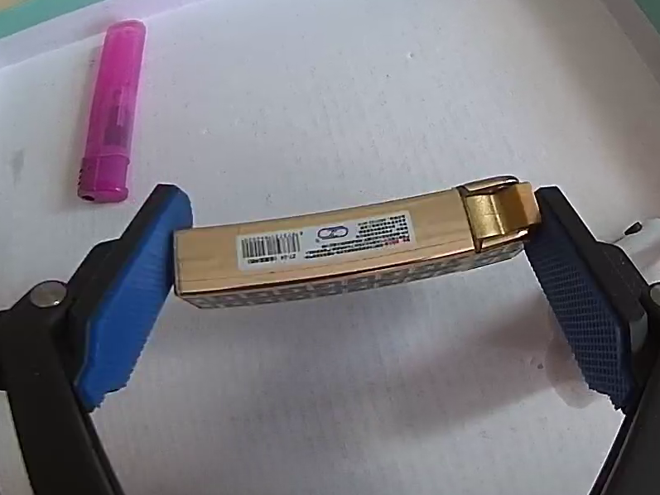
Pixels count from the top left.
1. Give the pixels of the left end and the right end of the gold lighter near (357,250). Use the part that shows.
(173,276) and (538,206)
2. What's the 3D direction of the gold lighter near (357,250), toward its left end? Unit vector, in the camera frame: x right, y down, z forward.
x=-0.98, y=0.18, z=0.01
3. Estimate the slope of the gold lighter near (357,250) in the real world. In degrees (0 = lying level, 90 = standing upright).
5°.
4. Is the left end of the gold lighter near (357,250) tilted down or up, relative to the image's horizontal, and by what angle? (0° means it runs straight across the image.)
Down by 11°.
